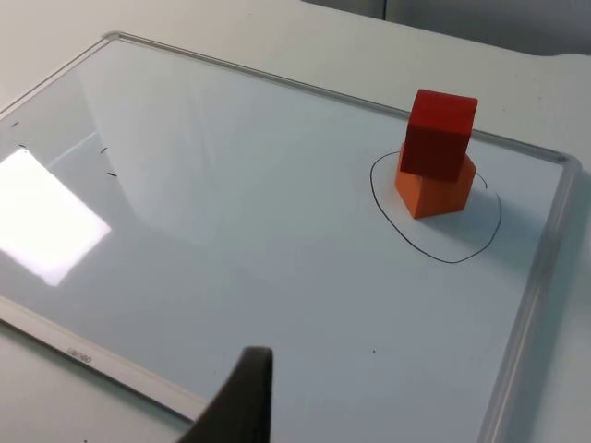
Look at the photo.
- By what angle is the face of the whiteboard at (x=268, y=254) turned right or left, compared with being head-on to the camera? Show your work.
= Normal (right, down, forward): [-0.03, -0.69, -0.73]
Result: Left by 5°
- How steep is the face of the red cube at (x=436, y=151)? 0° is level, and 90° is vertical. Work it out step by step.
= Normal (right, down, forward): [-0.35, 0.68, -0.64]
Up: [-0.02, -0.69, -0.72]
Result: 90°
